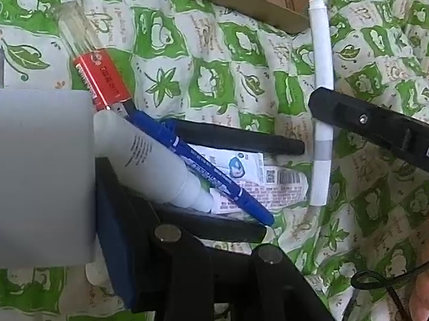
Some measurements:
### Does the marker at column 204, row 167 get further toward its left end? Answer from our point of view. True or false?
False

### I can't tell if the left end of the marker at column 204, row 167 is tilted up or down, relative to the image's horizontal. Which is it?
Up

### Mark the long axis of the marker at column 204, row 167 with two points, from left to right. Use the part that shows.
column 132, row 111 and column 272, row 224

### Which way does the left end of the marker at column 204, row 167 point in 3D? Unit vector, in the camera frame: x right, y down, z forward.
[-0.64, -0.52, -0.57]

